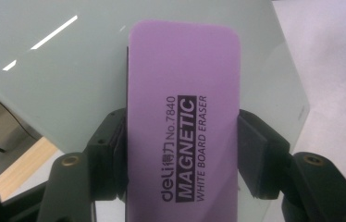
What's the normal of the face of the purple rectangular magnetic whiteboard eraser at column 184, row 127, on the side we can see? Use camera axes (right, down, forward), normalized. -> (0.19, 0.00, -0.98)
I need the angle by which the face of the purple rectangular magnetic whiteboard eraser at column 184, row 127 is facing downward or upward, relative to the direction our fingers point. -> 18 degrees upward
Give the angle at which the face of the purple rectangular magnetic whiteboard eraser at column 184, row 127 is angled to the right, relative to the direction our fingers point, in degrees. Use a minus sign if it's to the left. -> 8
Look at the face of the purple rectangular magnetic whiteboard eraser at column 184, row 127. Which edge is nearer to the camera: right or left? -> the left edge
